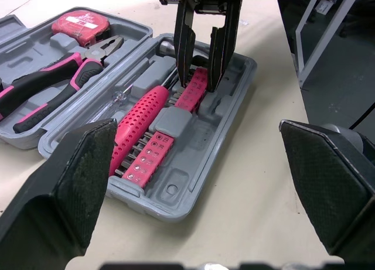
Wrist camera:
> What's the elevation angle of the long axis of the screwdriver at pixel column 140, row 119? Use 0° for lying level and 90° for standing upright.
1 degree
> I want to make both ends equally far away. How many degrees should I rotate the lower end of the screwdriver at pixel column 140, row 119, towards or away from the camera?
turn it 40 degrees away from the camera
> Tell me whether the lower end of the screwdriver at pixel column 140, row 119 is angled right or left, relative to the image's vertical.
left
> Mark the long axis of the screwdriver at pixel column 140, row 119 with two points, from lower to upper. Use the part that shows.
column 103, row 171 and column 177, row 69
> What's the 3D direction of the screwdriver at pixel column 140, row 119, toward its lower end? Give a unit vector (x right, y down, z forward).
x=-0.34, y=0.69, z=-0.63
